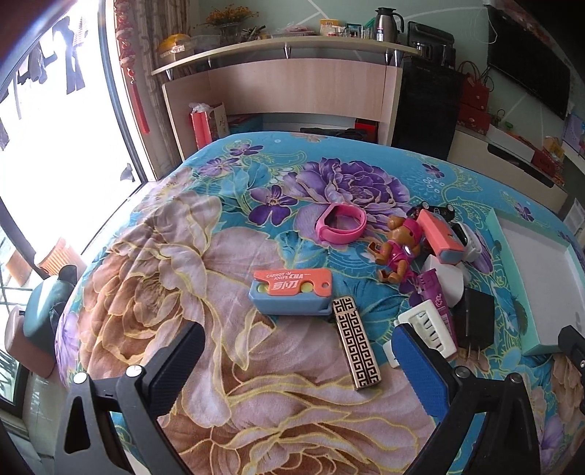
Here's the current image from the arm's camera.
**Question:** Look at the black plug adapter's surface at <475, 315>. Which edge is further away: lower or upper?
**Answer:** The upper edge.

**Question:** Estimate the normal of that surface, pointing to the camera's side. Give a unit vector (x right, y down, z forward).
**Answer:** (-0.09, -0.64, -0.76)

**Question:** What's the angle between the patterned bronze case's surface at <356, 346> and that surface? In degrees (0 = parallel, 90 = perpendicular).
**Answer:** 5 degrees.

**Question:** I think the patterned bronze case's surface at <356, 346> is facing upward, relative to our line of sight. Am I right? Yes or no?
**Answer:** Yes.

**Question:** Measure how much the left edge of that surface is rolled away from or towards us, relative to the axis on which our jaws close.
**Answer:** 8 degrees away from us.

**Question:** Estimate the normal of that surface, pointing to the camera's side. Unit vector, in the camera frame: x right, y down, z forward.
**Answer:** (-0.14, -0.69, -0.71)

